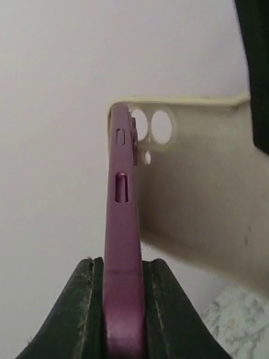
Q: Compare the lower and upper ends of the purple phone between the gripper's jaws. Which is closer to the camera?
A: The lower end
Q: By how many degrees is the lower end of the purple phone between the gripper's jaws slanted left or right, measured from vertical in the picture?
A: 1 deg left
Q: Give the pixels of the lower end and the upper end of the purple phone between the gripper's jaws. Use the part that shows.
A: 122,358 and 124,105
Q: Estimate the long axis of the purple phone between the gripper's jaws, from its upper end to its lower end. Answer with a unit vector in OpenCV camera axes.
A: x=0.02, y=0.45, z=-0.89
